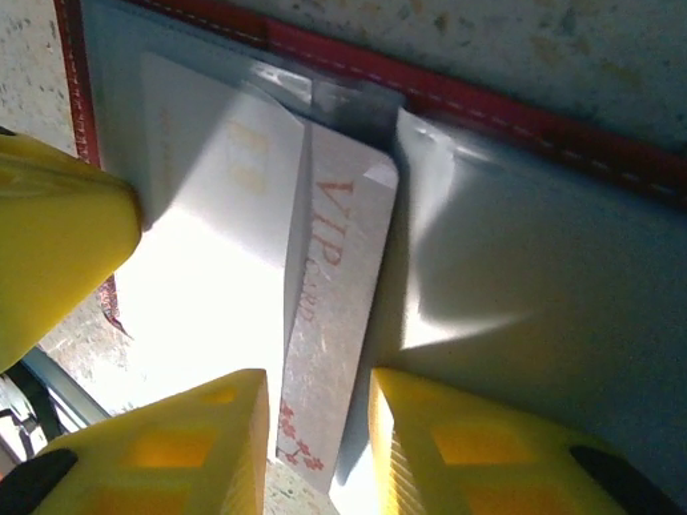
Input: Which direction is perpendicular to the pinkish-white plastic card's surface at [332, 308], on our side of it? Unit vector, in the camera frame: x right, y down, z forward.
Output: [-0.53, 0.48, -0.70]
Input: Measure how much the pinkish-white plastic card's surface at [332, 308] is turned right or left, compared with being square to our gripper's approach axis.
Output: left by 35 degrees
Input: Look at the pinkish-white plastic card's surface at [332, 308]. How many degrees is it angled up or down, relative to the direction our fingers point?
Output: down by 3 degrees
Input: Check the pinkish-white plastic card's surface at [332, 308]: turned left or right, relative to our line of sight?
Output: left
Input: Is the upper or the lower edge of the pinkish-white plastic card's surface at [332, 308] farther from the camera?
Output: lower
